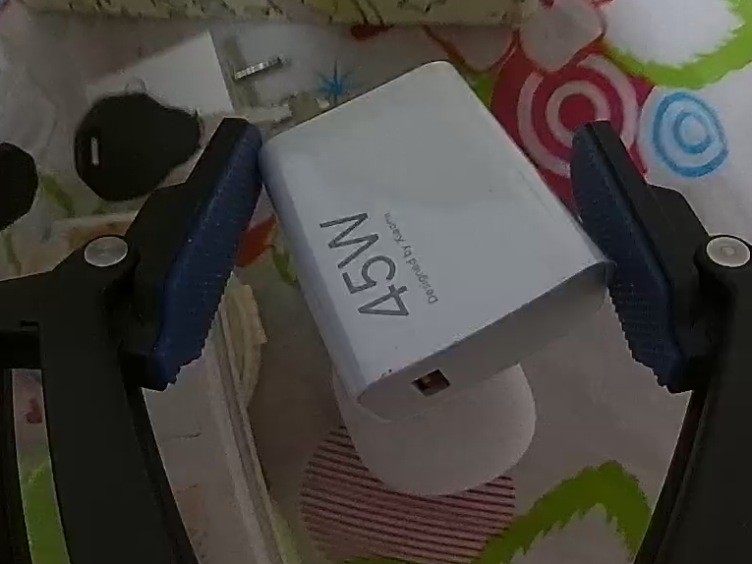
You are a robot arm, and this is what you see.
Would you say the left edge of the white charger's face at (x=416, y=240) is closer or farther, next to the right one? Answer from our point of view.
farther
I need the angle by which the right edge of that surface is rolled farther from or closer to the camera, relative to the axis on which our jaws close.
10° closer to the camera
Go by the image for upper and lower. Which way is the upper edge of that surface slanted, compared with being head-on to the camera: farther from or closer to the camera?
farther from the camera
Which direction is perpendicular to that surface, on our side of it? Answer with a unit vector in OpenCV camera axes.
(-0.23, -0.38, -0.90)
